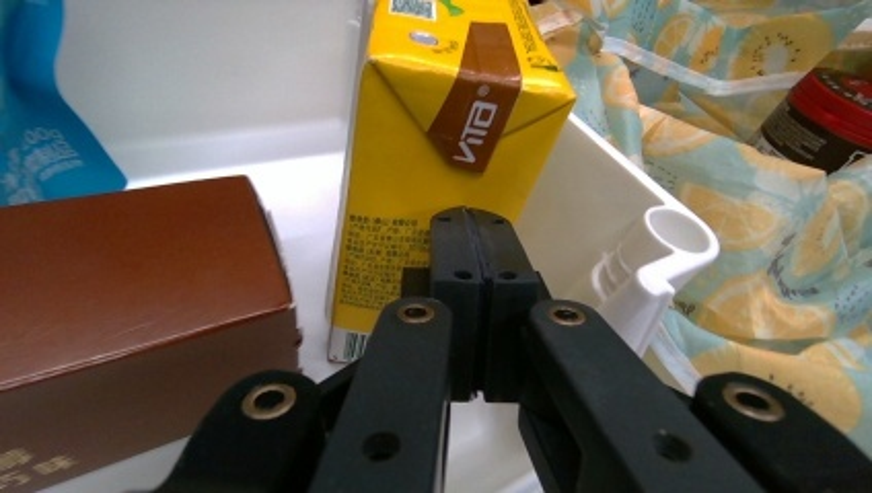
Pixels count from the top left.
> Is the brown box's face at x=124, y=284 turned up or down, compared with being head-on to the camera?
Up
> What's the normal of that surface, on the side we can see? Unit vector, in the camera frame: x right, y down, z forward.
x=0.21, y=-0.63, z=-0.75
